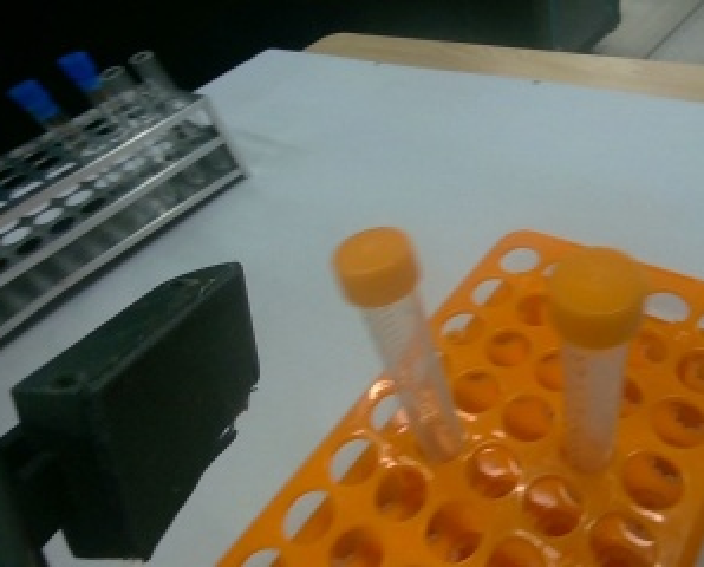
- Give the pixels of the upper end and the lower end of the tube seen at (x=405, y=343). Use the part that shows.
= (x=363, y=231) and (x=447, y=459)
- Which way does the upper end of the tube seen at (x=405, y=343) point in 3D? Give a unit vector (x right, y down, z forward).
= x=-0.31, y=-0.74, z=-0.59
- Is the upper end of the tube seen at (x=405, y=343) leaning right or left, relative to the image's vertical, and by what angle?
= 20 degrees left
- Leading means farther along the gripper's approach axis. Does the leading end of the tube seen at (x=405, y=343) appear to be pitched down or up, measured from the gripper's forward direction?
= down
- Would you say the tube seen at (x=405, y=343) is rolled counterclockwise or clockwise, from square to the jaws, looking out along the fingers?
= counterclockwise
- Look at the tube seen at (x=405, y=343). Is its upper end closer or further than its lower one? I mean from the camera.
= closer
